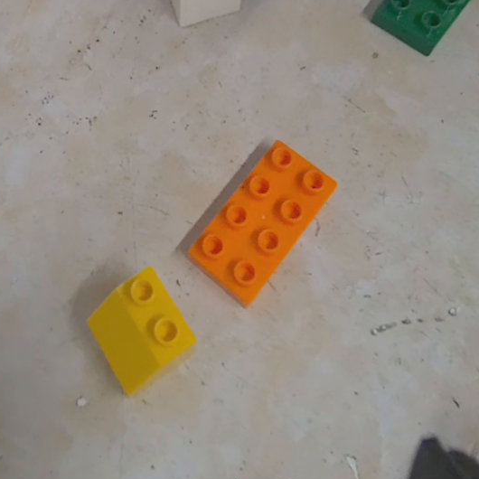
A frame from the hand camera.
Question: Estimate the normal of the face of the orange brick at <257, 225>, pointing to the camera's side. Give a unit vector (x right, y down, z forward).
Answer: (0.12, -0.26, -0.96)

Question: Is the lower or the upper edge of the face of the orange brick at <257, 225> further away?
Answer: the upper edge

